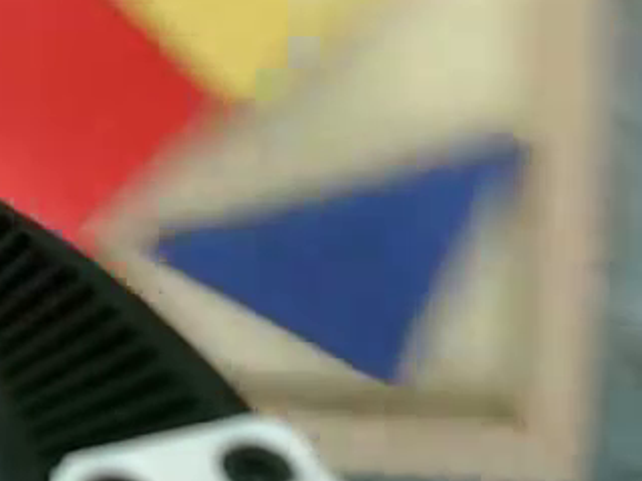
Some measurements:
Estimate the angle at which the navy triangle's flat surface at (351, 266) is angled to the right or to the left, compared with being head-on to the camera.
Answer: 20 degrees to the right
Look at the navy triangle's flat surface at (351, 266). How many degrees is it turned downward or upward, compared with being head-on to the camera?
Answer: 14 degrees downward
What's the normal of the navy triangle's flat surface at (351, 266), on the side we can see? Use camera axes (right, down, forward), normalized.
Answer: x=0.31, y=0.21, z=-0.93
